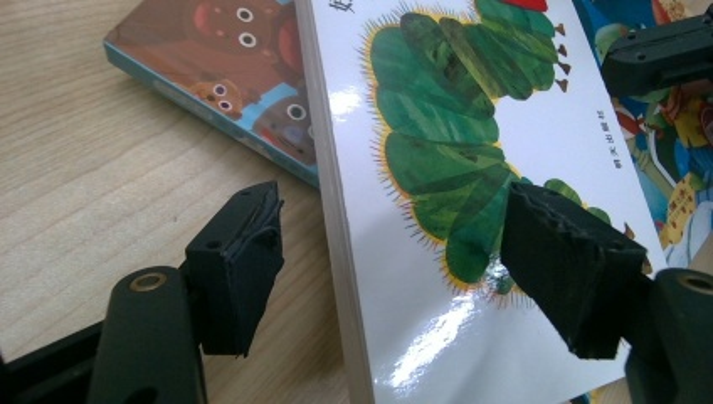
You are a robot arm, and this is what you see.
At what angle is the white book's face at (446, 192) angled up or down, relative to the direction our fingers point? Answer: 33 degrees up
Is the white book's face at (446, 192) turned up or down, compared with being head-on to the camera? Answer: up
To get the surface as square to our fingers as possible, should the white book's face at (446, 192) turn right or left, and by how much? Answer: turn it 26 degrees left
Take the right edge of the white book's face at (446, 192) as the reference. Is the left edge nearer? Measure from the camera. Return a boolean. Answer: true
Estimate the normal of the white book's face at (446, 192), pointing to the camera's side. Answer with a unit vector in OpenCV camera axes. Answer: (0.38, -0.25, -0.89)
